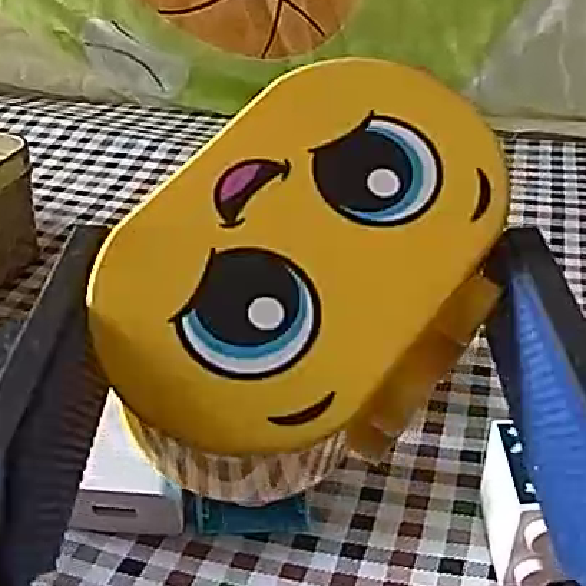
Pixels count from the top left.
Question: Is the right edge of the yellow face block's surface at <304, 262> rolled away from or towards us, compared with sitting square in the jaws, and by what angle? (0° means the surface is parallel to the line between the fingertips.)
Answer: away by 3 deg

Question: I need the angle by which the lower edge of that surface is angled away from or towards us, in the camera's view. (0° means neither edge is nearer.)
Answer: towards by 25 deg

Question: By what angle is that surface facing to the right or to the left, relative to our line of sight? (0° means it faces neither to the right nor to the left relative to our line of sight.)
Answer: right by 4 deg

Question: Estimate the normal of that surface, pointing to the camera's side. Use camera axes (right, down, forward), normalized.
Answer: x=0.05, y=-0.39, z=-0.92

